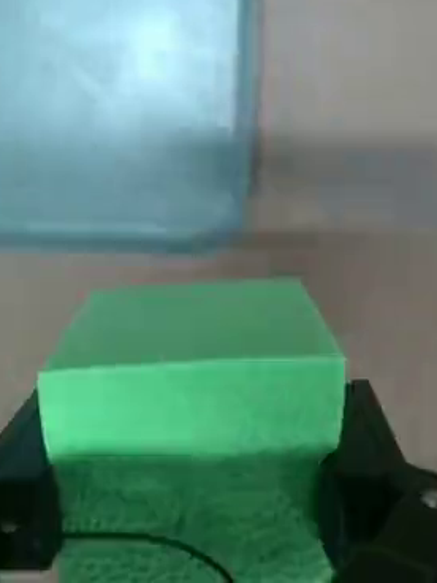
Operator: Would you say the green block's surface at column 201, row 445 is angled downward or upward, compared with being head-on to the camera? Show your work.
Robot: Normal (right, down, forward): x=0.01, y=0.24, z=-0.97
Result: down
